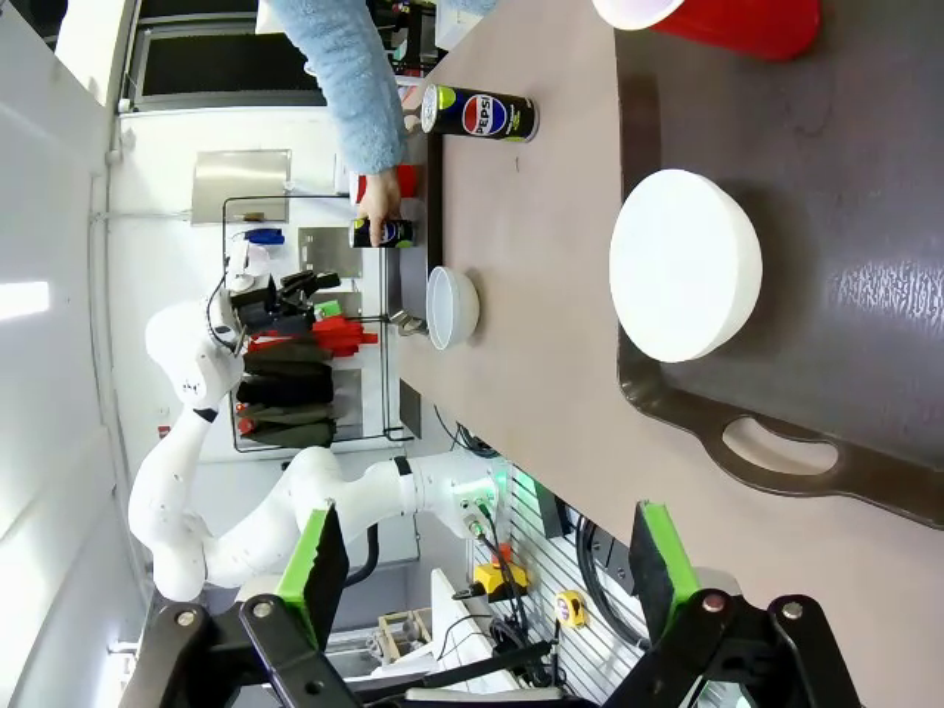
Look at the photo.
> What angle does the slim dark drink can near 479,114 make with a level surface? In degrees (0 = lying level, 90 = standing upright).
87 deg
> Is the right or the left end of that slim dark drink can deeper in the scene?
Right
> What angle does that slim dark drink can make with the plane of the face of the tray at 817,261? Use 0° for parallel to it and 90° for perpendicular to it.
88 deg
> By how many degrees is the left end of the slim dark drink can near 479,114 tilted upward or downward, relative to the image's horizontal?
9 deg up
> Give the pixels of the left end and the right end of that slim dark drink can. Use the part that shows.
422,106 and 537,123
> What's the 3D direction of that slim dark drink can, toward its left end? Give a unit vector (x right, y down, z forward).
[-0.92, 0.03, -0.39]
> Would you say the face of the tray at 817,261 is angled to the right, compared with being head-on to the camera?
No
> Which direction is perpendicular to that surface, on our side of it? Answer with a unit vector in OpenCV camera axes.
[-0.93, 0.06, -0.36]
